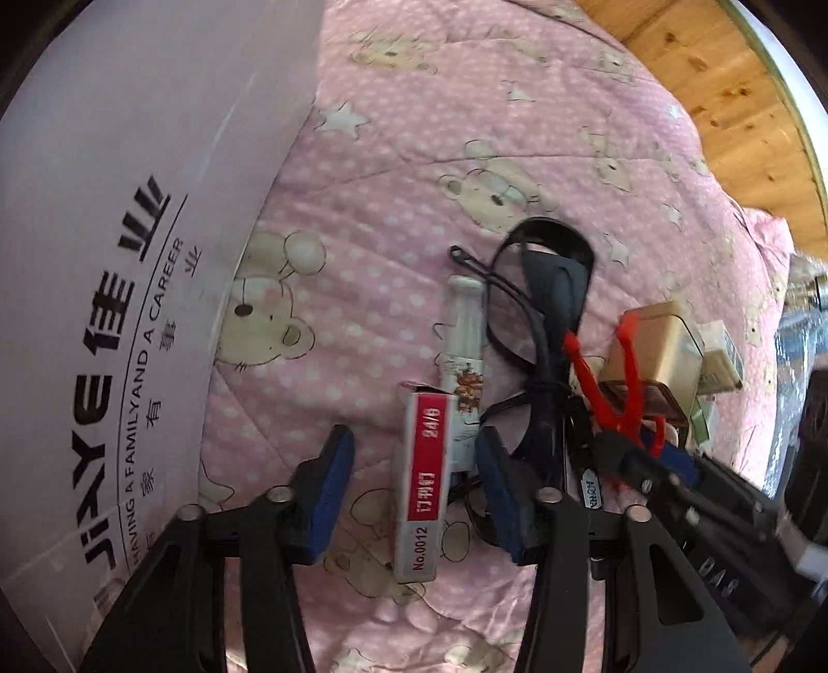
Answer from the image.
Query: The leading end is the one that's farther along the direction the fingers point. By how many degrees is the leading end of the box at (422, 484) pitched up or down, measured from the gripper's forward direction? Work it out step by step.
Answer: Ends: upper (430, 384); lower (412, 583)
Axis, lower to upper (right, down, forward): (0.08, -0.99, 0.13)
Fingers: (-0.01, -0.22, 0.97)
Result: 70 deg up
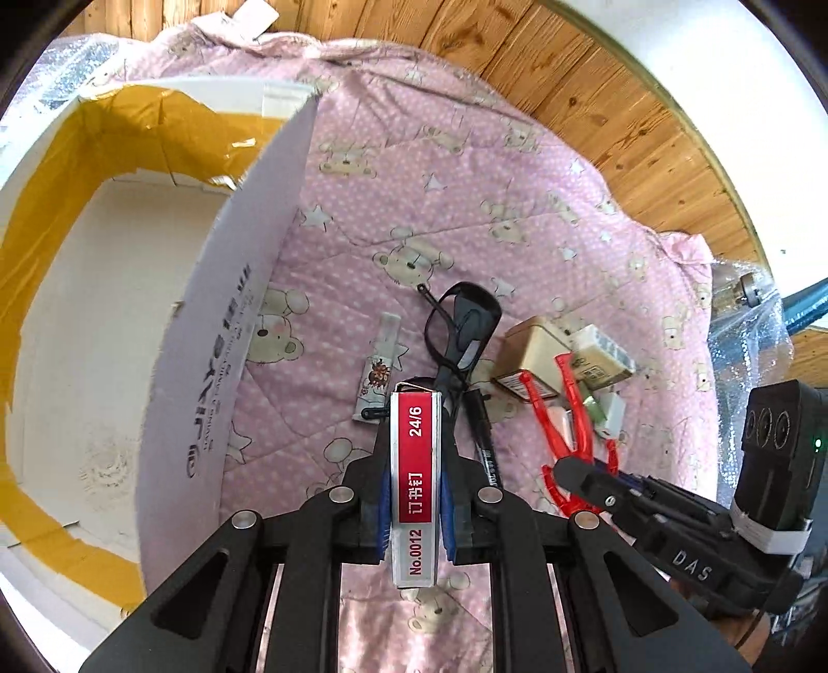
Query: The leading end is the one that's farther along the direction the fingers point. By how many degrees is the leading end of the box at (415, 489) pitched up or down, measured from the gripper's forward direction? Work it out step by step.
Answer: Ends: upper (412, 390); lower (419, 587)
Axis, lower to upper (right, down, forward): (-0.03, -0.99, 0.15)
Fingers: (-0.01, -0.22, 0.97)
Result: 68 deg up
